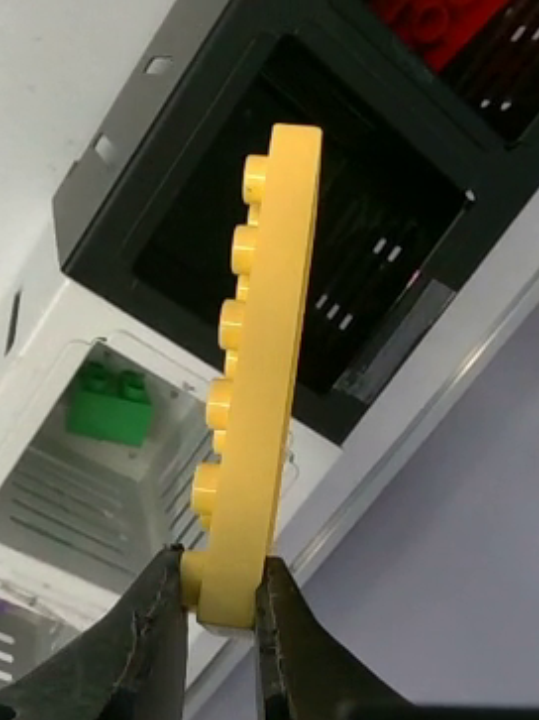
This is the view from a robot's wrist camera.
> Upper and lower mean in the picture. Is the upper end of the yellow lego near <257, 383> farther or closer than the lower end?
farther
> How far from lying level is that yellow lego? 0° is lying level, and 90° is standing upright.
36 deg
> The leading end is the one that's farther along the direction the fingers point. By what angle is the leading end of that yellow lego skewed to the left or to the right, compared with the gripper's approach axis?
right by 9 deg
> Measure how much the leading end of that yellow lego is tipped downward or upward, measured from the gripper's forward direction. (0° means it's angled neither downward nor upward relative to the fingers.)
up by 27 deg
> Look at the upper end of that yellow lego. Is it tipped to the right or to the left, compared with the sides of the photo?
right
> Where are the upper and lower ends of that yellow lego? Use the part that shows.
<295, 124> and <221, 627>
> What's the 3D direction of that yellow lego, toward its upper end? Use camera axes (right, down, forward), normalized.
x=0.13, y=-0.93, z=0.35
